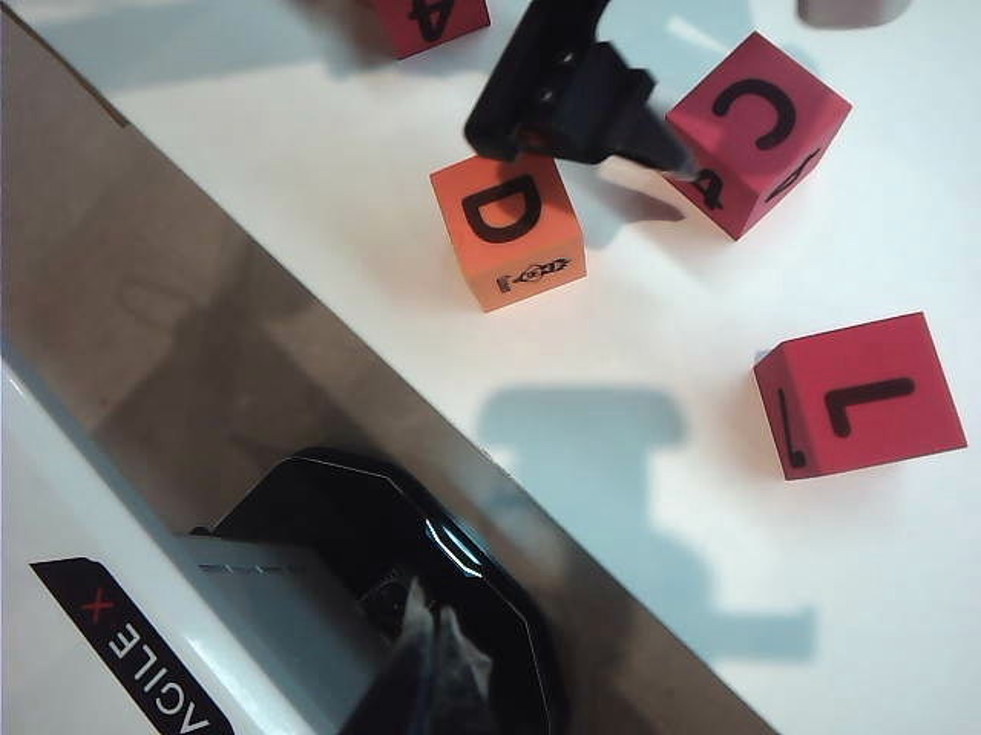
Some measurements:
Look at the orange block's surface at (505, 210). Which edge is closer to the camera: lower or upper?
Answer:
Lower
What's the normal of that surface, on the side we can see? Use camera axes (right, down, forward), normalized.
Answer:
[-0.16, -0.19, -0.97]
